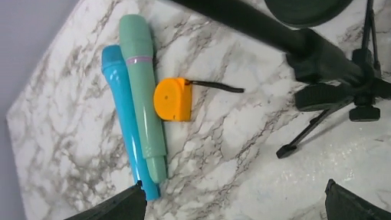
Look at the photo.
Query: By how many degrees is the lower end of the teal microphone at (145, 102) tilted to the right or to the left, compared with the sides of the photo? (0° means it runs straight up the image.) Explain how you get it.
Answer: Ends: lower (158, 183); upper (131, 14)
Result: 9 deg to the right
